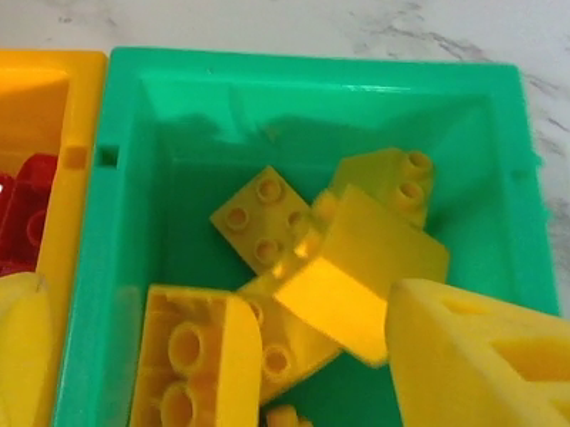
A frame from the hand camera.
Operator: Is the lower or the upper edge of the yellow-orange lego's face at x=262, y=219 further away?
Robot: the upper edge
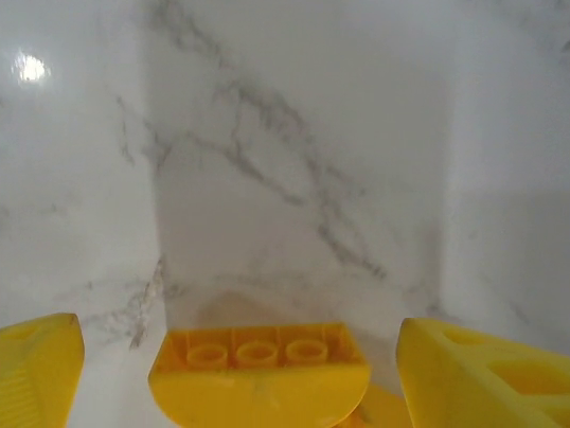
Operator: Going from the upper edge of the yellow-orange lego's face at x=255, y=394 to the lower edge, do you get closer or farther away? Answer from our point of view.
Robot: farther away
